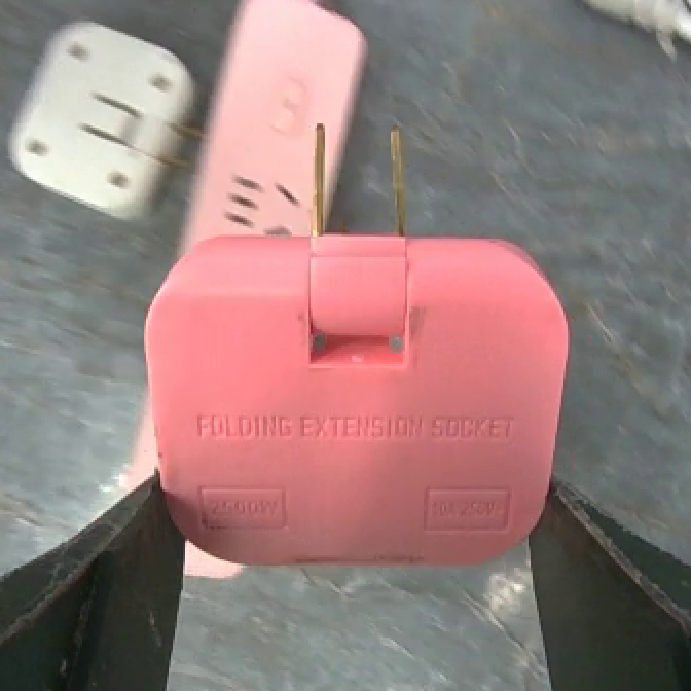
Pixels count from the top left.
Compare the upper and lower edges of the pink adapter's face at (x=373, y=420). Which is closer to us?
the upper edge
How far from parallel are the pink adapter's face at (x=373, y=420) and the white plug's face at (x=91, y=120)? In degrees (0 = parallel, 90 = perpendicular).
28°
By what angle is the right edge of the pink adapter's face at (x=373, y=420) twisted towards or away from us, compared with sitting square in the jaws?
1° away from us
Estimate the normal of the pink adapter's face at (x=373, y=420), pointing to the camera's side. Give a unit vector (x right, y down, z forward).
(-0.01, 0.35, -0.94)
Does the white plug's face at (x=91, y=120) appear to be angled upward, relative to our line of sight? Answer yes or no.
yes
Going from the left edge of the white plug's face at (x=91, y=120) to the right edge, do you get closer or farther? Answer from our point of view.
closer
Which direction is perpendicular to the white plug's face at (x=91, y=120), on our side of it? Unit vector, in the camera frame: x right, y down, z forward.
(-0.11, -0.11, -0.99)
